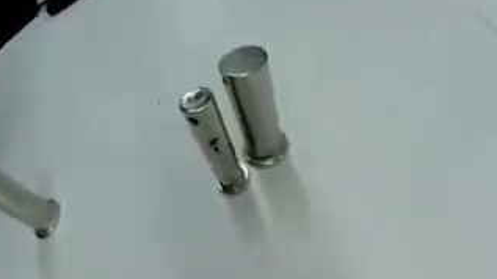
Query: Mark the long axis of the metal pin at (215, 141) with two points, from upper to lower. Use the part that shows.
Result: (191, 90) and (240, 192)
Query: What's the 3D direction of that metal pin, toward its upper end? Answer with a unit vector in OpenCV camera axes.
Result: (-0.21, -0.59, -0.78)
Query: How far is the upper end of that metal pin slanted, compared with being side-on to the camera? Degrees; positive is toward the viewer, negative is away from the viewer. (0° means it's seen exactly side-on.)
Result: 51
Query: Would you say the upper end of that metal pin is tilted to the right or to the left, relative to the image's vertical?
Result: Left.
